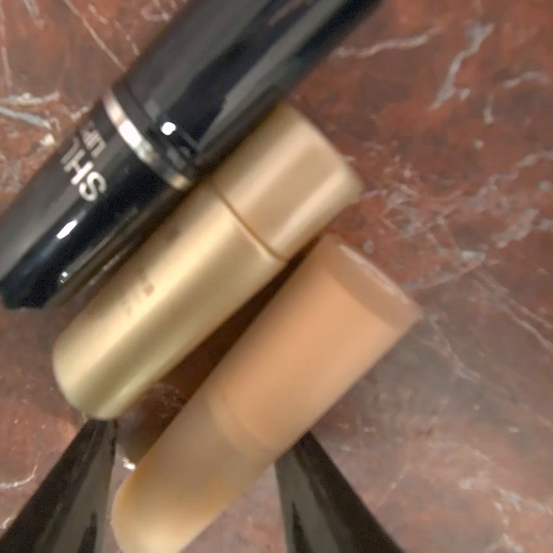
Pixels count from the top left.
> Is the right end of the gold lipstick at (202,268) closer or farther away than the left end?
closer
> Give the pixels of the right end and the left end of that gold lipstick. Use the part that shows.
(330,143) and (66,399)
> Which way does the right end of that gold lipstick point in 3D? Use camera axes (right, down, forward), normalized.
(0.75, -0.63, -0.21)
